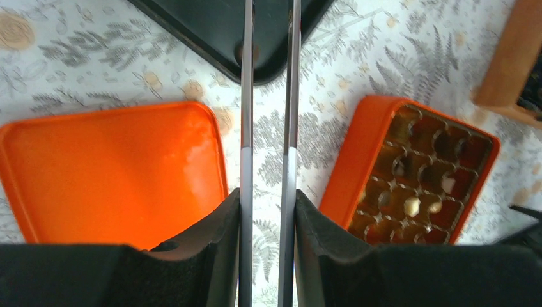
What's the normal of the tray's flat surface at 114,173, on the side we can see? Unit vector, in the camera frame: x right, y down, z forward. [0.30, 0.26, -0.92]
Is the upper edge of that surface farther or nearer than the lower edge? Nearer
